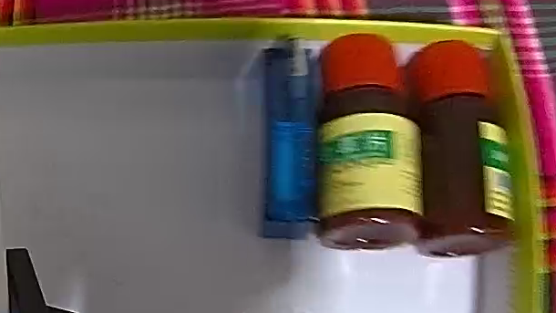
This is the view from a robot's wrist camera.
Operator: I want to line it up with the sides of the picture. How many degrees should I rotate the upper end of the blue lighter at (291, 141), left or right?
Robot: turn it 2 degrees right
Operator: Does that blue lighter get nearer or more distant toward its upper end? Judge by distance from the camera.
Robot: more distant
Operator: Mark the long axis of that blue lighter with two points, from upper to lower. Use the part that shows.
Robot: (285, 44) and (290, 239)
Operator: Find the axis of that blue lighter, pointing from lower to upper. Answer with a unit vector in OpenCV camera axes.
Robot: (-0.02, -0.96, 0.28)
